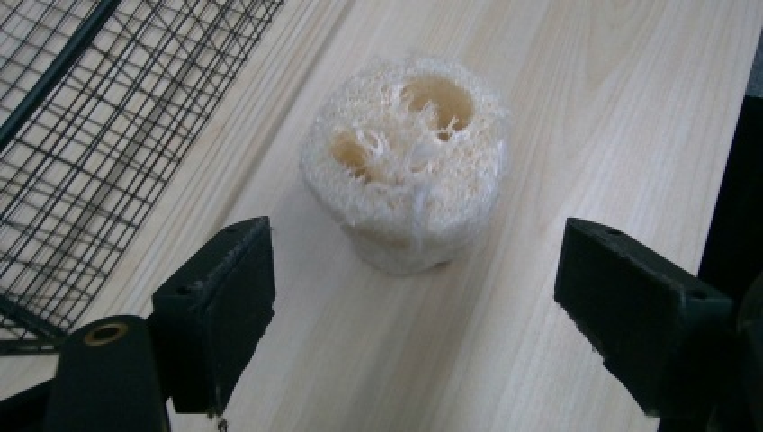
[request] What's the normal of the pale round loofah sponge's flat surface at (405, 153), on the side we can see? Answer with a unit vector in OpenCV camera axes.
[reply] [-0.15, -0.46, -0.88]
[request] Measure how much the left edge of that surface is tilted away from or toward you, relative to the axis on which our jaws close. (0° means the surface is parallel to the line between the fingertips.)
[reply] 9 degrees away
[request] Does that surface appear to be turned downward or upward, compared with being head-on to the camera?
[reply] up
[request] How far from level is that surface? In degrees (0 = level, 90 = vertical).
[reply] 14 degrees
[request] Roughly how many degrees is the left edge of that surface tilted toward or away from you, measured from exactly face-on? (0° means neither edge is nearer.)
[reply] 7 degrees away
